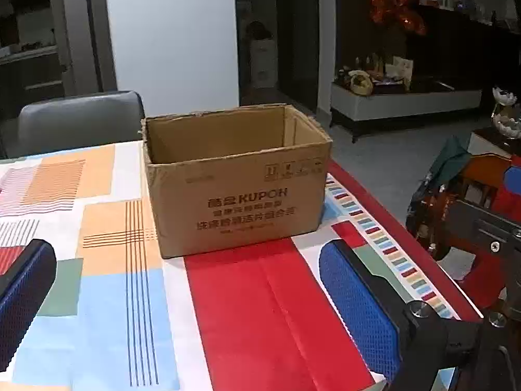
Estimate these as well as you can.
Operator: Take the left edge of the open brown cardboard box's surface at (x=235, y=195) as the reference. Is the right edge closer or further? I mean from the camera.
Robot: further
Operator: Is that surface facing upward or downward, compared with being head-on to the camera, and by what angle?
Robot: downward by 36 degrees
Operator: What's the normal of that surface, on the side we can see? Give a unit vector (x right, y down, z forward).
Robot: [0.32, 0.57, -0.76]
